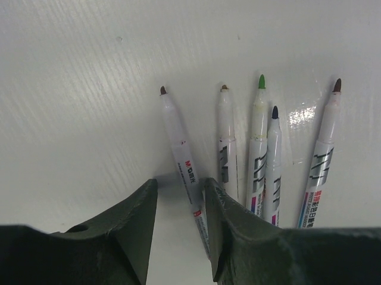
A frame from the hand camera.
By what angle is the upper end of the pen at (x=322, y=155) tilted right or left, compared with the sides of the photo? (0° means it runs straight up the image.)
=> right by 13 degrees
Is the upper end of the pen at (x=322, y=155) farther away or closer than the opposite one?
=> closer
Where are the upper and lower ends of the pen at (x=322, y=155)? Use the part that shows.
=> (x=339, y=78) and (x=304, y=229)
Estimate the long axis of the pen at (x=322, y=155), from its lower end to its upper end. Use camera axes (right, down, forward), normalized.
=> x=0.01, y=-0.94, z=-0.34
